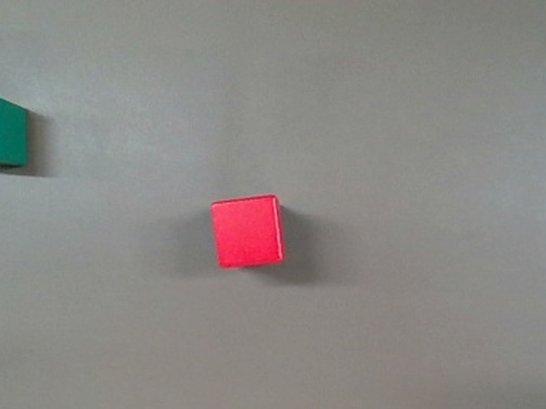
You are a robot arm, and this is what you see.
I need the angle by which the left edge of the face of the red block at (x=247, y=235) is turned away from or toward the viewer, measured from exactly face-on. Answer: away by 7 deg
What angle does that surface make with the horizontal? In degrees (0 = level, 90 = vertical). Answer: 5 deg
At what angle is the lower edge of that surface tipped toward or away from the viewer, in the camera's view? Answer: away by 5 deg
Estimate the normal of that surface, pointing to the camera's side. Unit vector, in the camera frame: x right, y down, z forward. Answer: x=-0.07, y=0.04, z=-1.00
